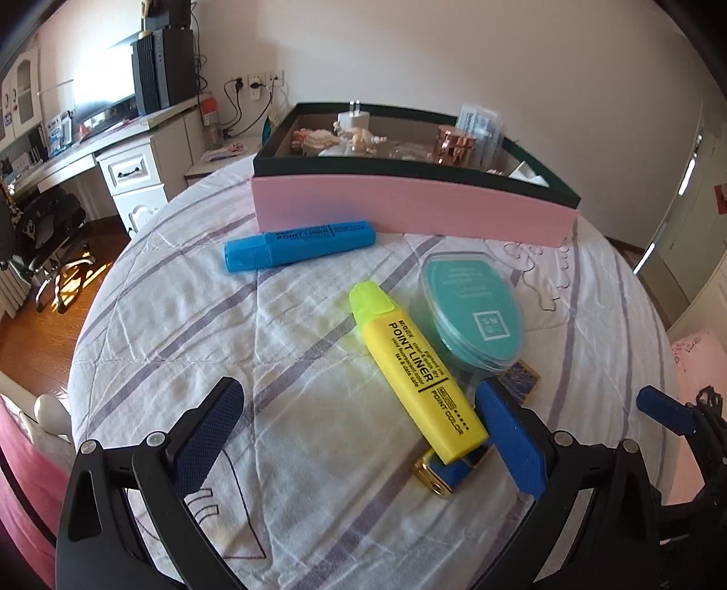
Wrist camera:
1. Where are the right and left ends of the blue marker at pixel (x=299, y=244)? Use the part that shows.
(x=375, y=232) and (x=224, y=259)
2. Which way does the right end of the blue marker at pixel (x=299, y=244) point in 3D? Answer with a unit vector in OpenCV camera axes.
x=0.91, y=-0.21, z=0.36
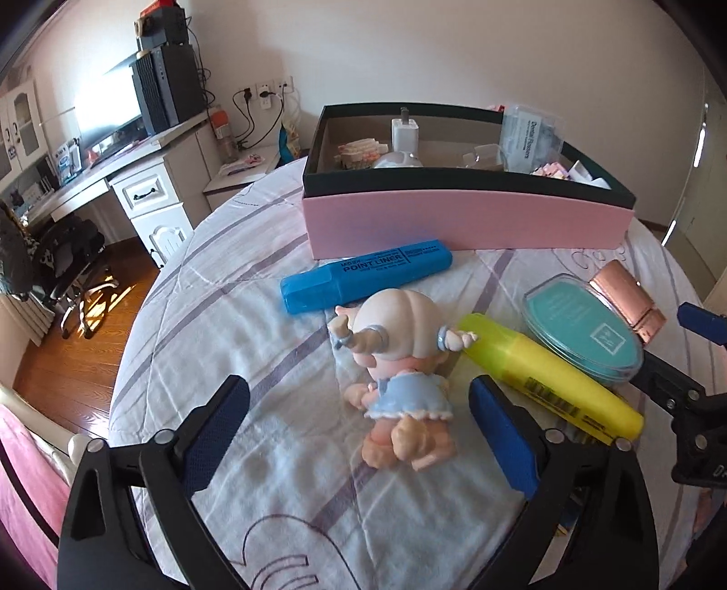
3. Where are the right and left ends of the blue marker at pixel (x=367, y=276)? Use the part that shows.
(x=451, y=252) and (x=283, y=301)
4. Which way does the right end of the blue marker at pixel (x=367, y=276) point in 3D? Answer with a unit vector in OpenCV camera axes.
x=0.92, y=-0.29, z=0.27
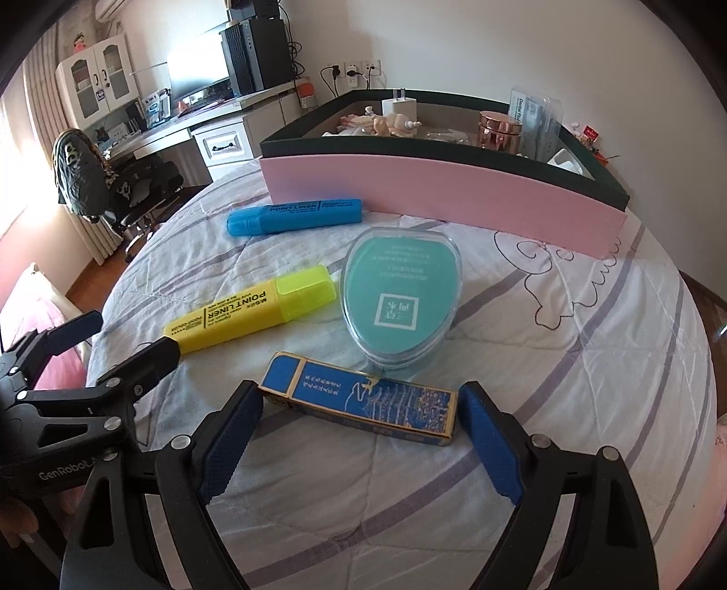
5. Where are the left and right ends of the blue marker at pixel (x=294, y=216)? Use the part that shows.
(x=227, y=226) and (x=362, y=210)
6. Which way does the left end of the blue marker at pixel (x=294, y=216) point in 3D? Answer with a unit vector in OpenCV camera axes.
x=-1.00, y=0.06, z=-0.02
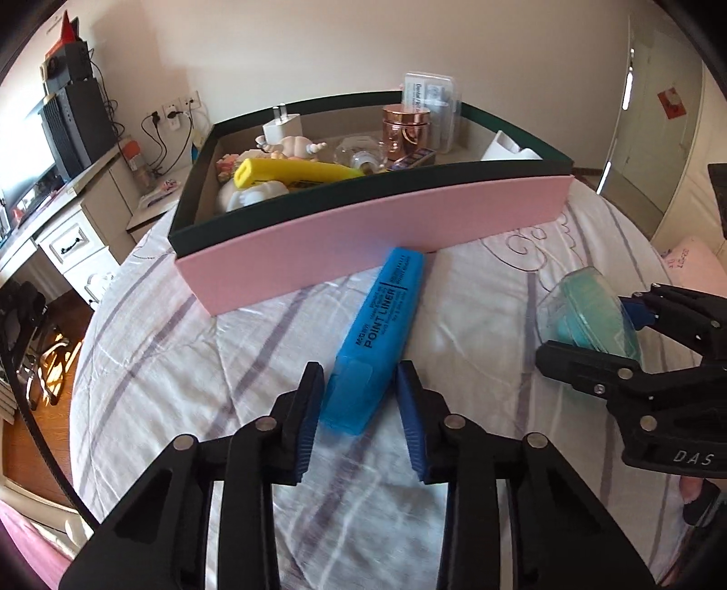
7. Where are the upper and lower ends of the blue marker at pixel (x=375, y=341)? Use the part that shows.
(x=410, y=249) and (x=338, y=431)
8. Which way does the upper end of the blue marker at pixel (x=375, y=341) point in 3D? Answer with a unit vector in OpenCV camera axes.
x=0.35, y=-0.75, z=0.56
